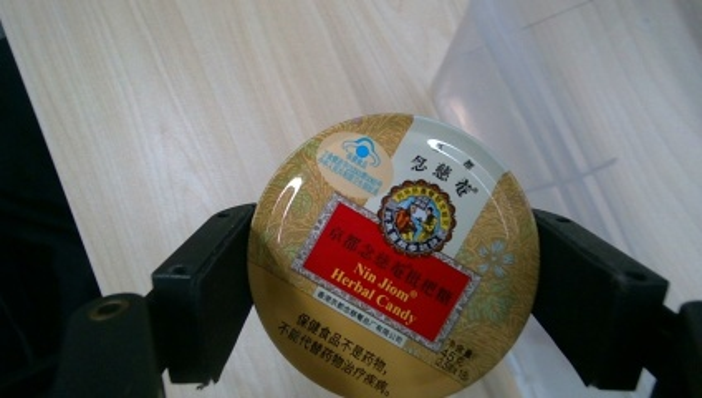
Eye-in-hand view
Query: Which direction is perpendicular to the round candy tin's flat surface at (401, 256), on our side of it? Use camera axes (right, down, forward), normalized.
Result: x=-0.02, y=0.00, z=-1.00
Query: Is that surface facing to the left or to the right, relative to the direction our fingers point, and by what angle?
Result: Left by 2 degrees.
